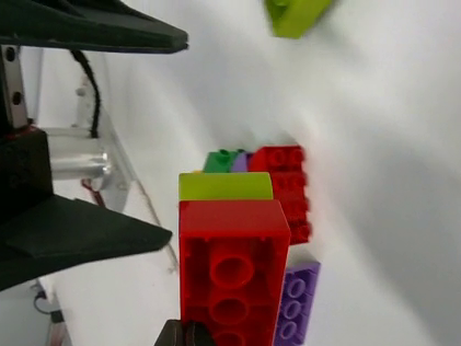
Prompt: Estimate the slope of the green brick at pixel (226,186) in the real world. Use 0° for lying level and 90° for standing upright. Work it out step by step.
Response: Ends: left (180,186); right (273,187)
Axis, right to left (right, down, forward): (-0.99, -0.02, -0.10)
Up: (-0.81, 0.04, -0.59)
Result: 60 degrees.

